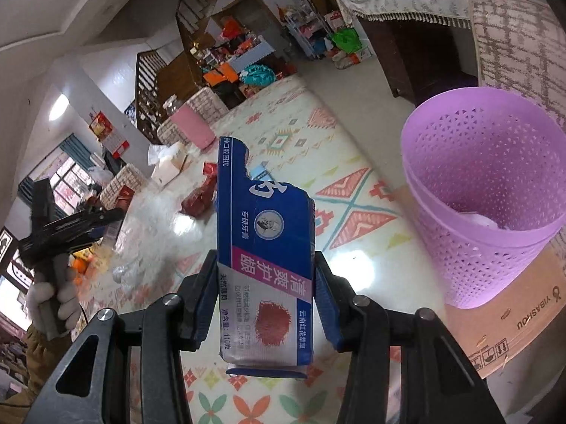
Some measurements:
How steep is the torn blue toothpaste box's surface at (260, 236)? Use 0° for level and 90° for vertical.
52 degrees.
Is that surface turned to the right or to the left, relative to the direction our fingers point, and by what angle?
11 degrees to the right.
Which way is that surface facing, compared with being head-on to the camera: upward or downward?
Upward.
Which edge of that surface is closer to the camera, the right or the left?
The left edge.
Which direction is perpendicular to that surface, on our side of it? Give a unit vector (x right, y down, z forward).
x=0.25, y=-0.27, z=-0.93
